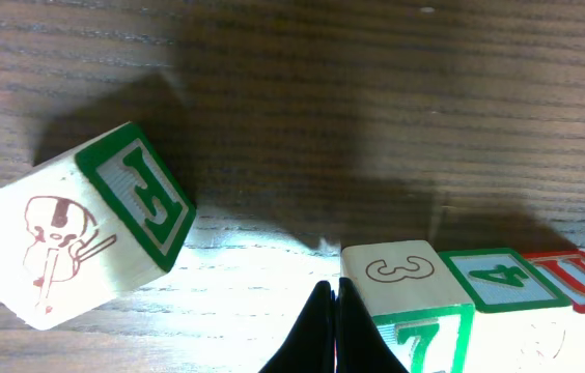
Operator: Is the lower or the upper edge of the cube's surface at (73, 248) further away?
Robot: Lower.
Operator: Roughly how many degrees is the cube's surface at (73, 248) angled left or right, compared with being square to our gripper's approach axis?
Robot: 8° right.
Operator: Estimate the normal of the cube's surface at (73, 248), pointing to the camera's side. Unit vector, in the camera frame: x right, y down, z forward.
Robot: (0.04, 0.36, -0.93)
